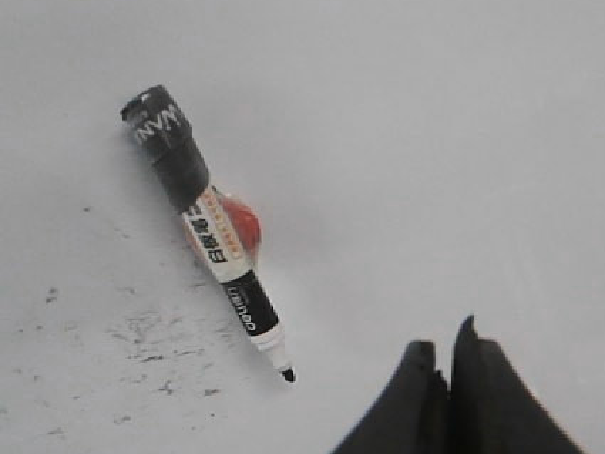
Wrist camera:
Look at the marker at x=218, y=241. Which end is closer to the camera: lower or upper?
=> Upper
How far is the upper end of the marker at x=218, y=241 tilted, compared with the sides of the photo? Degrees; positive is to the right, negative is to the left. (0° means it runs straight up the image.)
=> -28
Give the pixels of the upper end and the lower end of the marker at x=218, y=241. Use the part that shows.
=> x=139, y=92 and x=291, y=381
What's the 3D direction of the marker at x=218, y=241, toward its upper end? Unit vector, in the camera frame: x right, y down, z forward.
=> x=-0.39, y=-0.86, z=-0.32
